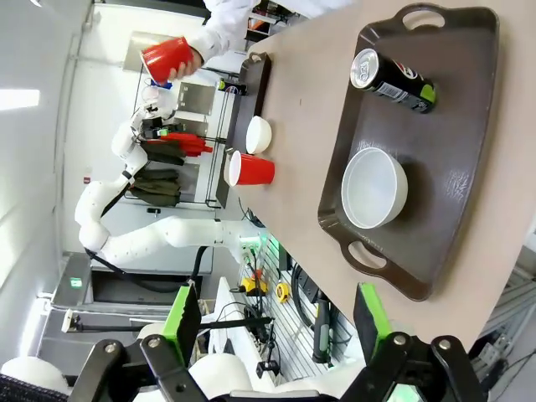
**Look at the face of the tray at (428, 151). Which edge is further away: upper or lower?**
the upper edge

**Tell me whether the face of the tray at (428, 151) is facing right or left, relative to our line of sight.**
left

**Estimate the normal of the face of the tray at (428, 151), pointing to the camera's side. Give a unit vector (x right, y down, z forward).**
(-0.91, -0.08, -0.41)

